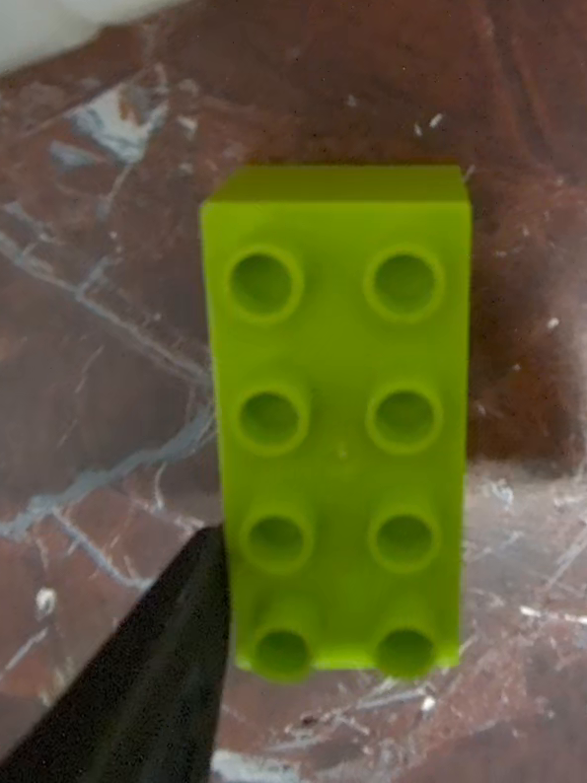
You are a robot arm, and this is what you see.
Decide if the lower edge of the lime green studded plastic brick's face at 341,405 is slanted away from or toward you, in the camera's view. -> away
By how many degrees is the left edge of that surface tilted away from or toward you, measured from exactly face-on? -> away by 5°
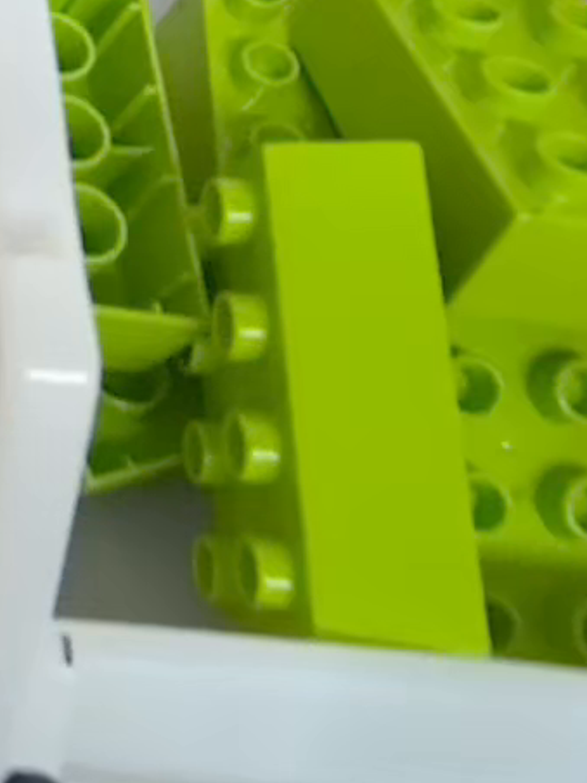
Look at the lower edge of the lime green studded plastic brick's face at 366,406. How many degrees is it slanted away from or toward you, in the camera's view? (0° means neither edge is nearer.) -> toward by 8°
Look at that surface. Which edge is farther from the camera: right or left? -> right
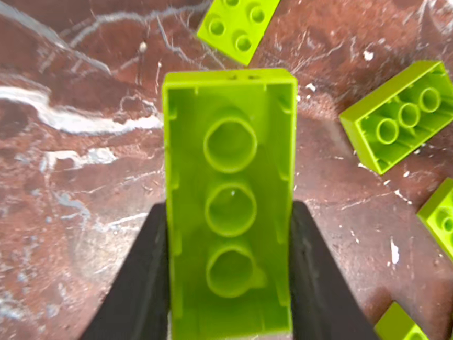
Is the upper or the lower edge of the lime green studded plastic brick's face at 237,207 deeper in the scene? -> lower
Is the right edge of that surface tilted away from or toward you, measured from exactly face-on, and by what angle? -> away by 6°
